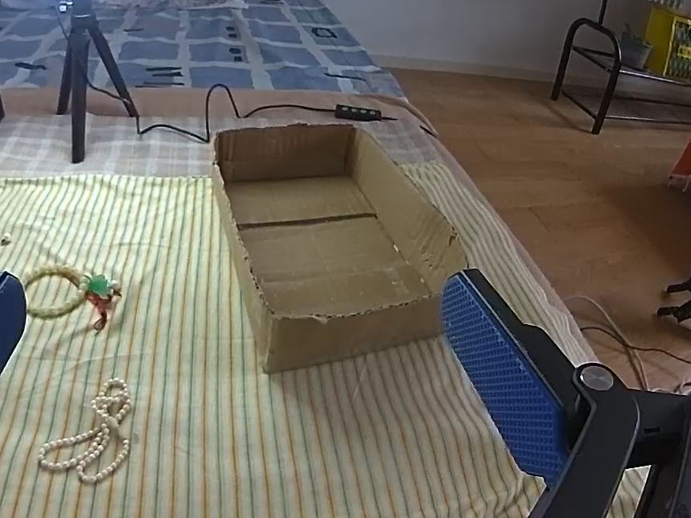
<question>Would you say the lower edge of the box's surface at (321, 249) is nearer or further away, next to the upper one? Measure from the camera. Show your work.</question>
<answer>Normal (right, down, forward): x=0.16, y=-0.74, z=-0.65
Result: nearer</answer>
